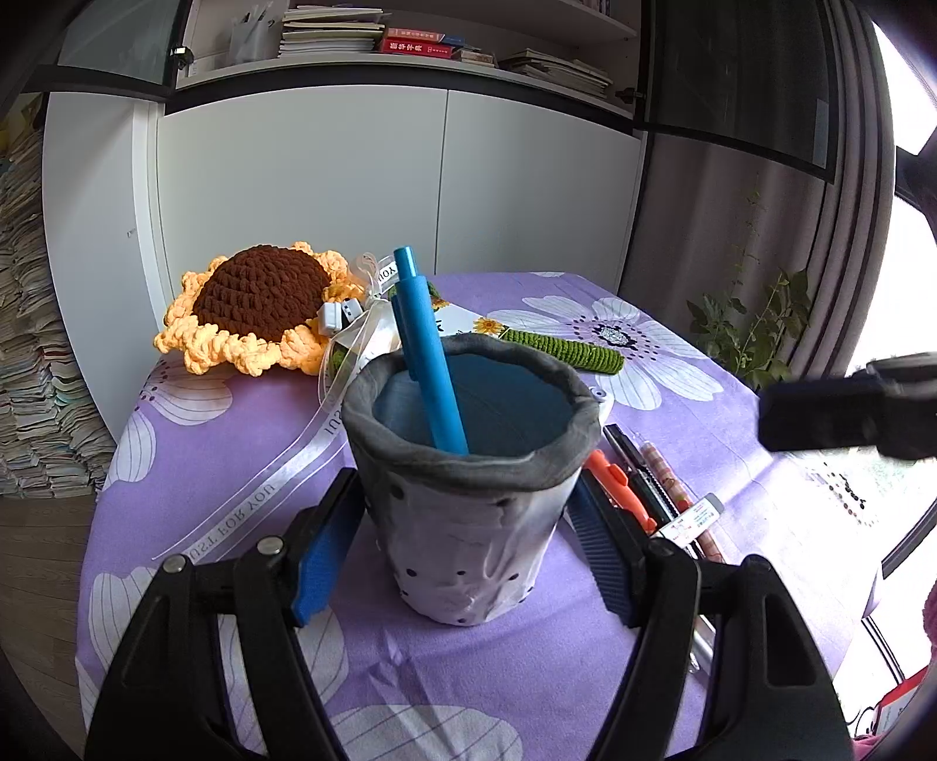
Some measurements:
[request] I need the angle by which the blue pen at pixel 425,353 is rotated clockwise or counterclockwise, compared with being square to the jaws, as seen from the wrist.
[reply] 15° counterclockwise
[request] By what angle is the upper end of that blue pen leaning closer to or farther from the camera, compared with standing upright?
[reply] 31° farther from the camera
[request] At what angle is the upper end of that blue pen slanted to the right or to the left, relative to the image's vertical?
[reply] 14° to the left
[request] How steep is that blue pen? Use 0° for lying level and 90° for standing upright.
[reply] 56°
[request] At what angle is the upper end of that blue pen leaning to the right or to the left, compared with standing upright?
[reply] 18° to the left
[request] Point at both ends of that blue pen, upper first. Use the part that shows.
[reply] 400,247 and 454,458
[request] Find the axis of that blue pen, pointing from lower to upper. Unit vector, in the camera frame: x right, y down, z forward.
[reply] x=-0.25, y=-0.96, z=-0.10
